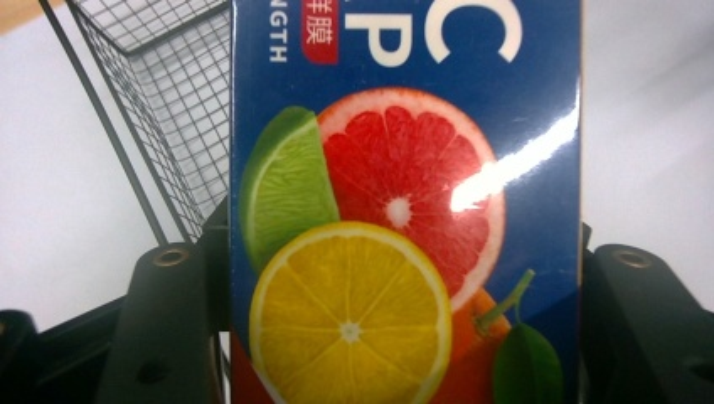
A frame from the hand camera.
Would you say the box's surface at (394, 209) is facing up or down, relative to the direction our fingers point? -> up
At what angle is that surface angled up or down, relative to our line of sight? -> 0 deg
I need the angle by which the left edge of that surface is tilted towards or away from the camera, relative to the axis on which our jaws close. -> 1 deg towards
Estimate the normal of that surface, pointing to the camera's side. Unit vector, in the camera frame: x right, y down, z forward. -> (0.02, -0.02, -1.00)
